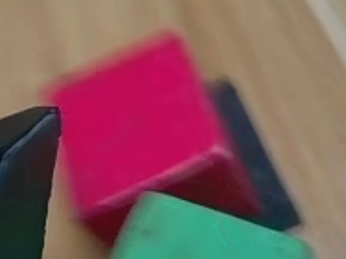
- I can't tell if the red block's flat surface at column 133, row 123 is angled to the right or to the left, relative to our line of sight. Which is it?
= left
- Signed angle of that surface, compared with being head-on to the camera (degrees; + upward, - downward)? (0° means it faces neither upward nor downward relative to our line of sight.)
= 30
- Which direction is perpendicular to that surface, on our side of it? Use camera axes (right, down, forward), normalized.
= x=-0.32, y=-0.45, z=-0.83
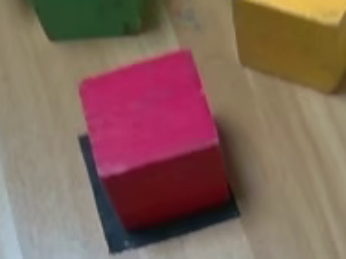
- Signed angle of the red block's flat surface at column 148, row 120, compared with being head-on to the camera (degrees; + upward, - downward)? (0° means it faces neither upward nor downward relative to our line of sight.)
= 34
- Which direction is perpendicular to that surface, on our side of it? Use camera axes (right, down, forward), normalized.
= x=-0.13, y=-0.54, z=-0.83
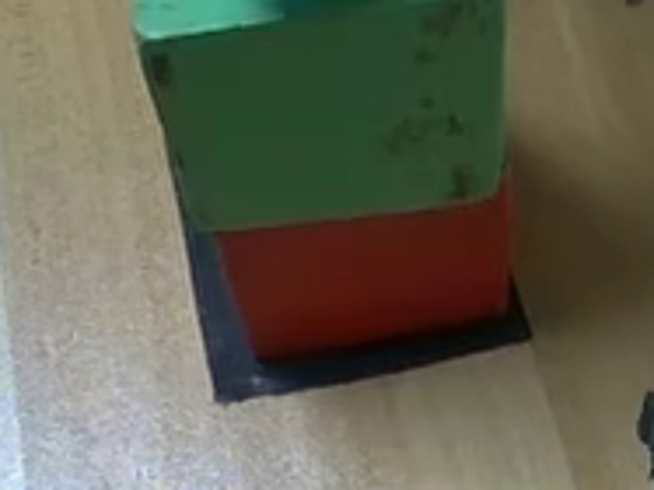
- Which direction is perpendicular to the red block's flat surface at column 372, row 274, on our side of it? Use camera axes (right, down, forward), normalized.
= x=0.17, y=0.83, z=-0.54
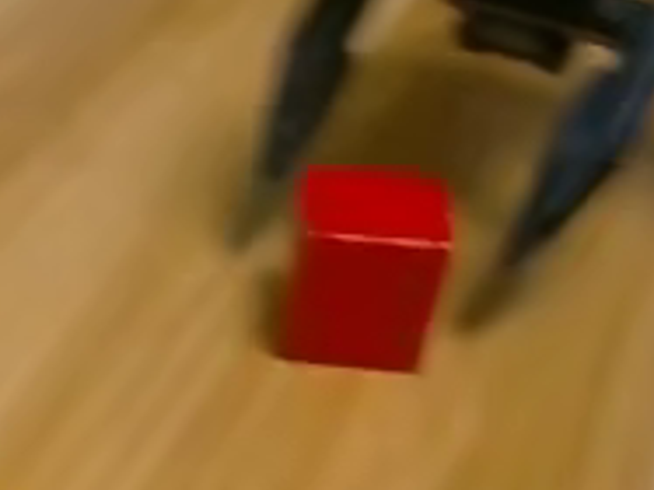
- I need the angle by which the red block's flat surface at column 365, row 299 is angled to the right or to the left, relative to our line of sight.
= right by 4 degrees
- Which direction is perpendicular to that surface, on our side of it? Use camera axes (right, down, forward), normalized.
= x=0.04, y=0.51, z=-0.86
